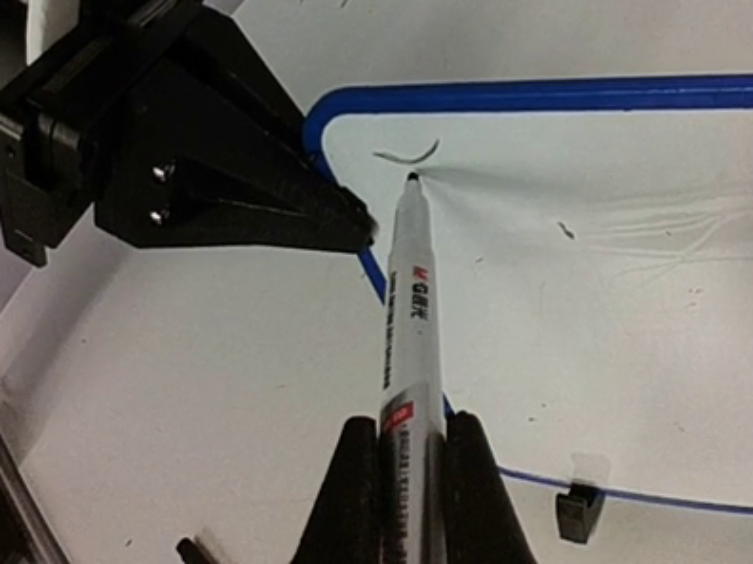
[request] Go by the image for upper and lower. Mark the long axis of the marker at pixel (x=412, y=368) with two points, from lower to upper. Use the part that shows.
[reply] (x=413, y=563) and (x=411, y=173)
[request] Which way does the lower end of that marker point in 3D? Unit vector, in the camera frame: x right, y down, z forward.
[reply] (-0.04, 0.59, -0.80)
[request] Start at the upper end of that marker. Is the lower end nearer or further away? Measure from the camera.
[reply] Nearer
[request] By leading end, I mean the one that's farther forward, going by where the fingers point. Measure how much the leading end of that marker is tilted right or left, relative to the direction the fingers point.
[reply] 0 deg
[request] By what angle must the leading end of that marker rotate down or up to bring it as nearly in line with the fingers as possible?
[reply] Turn it 5 deg up
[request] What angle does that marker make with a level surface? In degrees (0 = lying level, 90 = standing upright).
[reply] 23 deg
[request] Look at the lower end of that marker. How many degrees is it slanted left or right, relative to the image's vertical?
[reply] 0 deg
